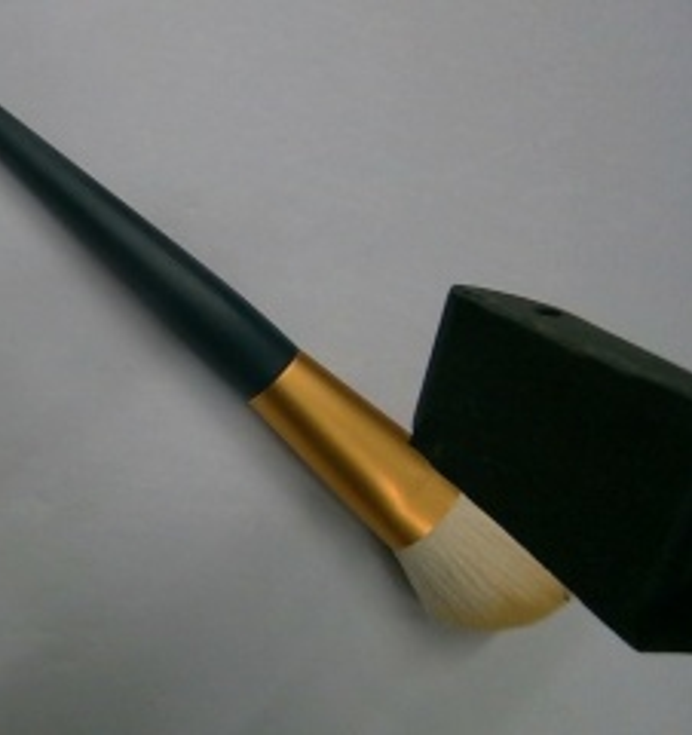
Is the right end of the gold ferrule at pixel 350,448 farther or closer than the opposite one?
farther
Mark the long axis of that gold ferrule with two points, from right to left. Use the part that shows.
433,527 and 276,377
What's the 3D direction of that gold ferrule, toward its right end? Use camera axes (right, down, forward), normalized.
x=0.70, y=0.70, z=0.14
